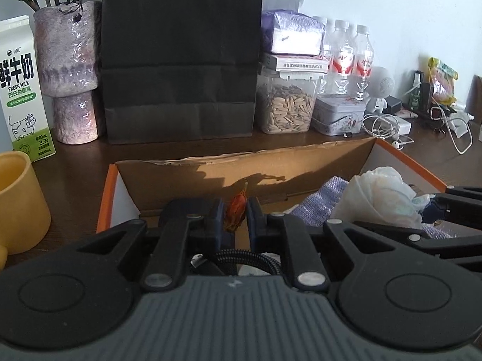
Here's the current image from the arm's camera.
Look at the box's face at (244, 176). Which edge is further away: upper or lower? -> Lower
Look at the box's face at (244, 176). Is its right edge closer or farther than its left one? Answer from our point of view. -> Farther
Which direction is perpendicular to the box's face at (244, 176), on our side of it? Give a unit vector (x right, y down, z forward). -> [0.30, 0.54, -0.78]
